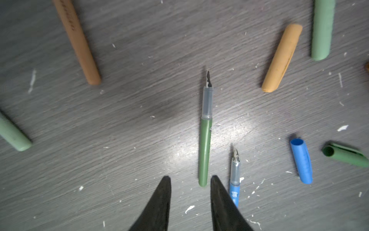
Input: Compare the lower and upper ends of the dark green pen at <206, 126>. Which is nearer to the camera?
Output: the upper end
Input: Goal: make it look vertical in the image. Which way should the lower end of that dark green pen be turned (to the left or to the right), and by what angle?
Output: turn it 4 deg to the right
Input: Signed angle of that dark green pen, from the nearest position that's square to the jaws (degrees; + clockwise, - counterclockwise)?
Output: 2
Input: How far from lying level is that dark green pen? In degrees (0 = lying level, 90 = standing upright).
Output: 0 deg
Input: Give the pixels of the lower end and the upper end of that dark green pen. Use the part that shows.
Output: <201, 186> and <210, 70>
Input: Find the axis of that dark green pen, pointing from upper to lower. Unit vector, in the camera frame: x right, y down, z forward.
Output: [-0.03, 0.95, 0.30]
